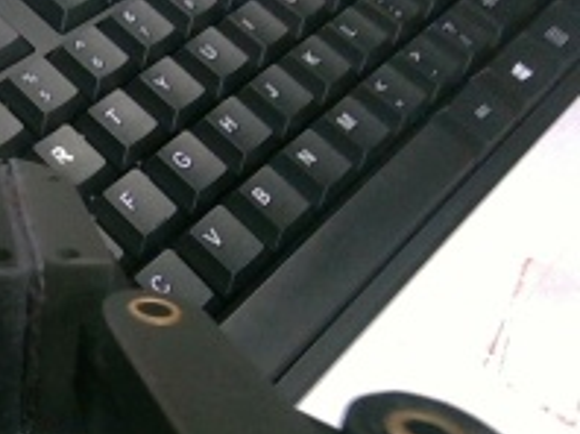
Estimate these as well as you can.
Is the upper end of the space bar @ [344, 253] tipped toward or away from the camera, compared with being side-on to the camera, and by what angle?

away from the camera by 47°

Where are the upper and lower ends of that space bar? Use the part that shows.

[462, 132] and [243, 355]

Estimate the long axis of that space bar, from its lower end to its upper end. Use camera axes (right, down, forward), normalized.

(0.49, -0.51, 0.70)

